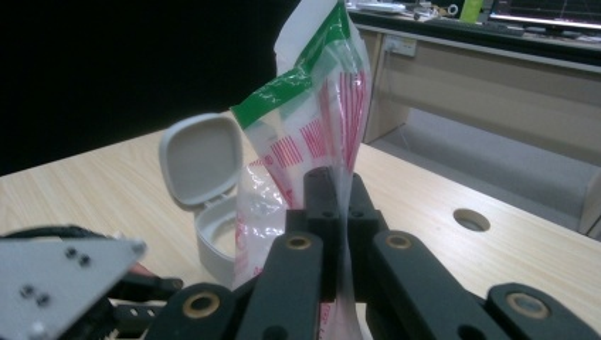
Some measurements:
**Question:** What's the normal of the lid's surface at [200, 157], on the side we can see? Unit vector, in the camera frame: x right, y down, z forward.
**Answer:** x=0.75, y=0.42, z=-0.51

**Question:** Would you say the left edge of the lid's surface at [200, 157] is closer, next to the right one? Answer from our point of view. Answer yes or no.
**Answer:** yes

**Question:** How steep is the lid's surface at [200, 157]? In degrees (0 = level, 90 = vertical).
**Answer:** 88 deg

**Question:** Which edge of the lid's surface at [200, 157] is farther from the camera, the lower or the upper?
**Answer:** lower

